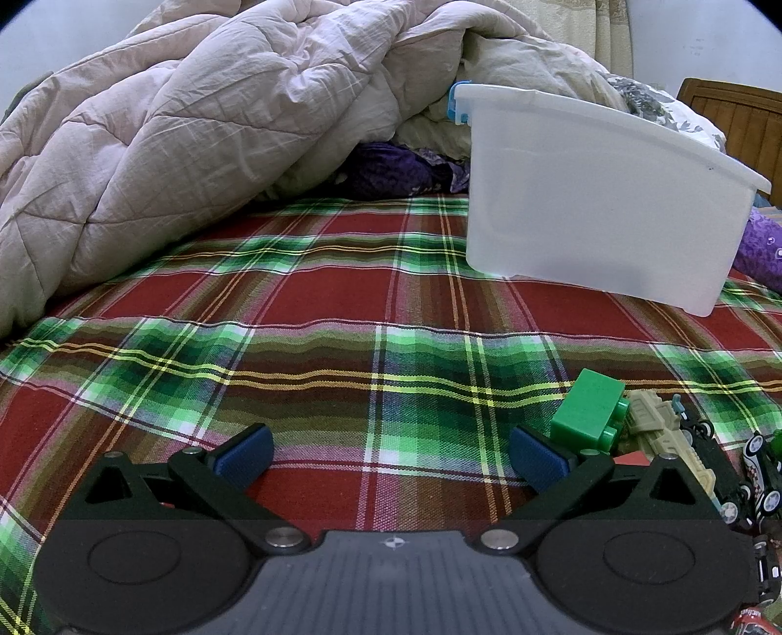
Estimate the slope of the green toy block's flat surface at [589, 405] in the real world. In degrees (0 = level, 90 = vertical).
14°
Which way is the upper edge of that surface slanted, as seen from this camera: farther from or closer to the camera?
Farther
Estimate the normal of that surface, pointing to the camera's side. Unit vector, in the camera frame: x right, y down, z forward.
x=-0.24, y=-0.80, z=-0.55
